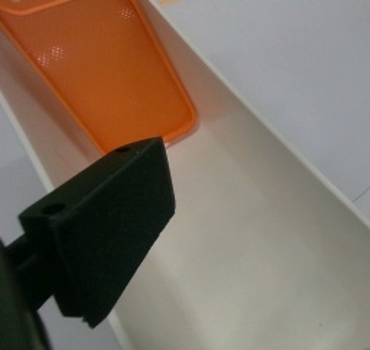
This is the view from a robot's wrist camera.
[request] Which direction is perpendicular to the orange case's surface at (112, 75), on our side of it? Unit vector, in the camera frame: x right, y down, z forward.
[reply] [0.19, 0.35, -0.92]
